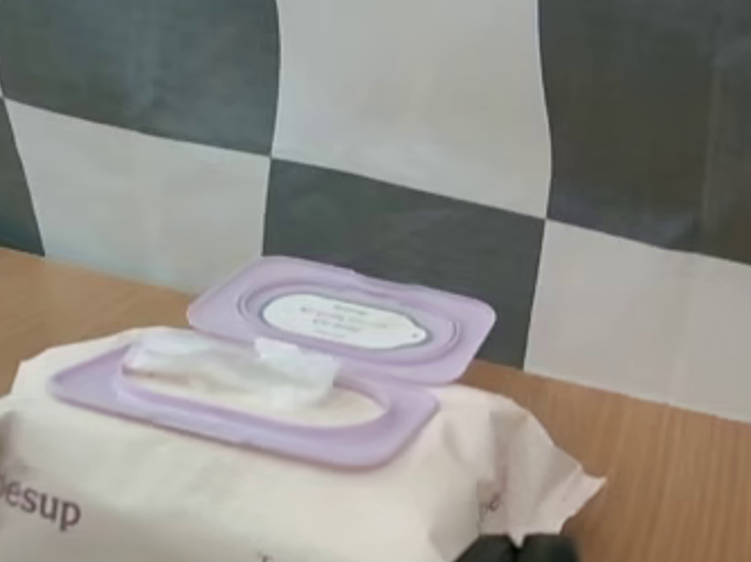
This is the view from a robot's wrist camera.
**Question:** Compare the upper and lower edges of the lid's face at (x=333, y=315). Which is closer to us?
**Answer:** Lower.

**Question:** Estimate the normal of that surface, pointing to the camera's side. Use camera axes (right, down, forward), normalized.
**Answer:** x=0.06, y=-0.89, z=-0.45

